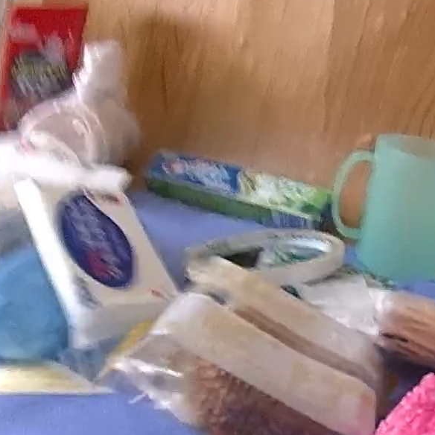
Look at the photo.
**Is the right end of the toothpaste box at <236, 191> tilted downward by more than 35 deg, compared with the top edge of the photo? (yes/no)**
No.

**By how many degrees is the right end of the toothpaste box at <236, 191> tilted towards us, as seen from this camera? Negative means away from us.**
32

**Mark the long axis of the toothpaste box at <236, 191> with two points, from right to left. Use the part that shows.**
<324, 216> and <148, 167>

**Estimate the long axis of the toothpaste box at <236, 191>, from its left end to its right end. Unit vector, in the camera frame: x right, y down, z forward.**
[0.80, 0.26, -0.54]

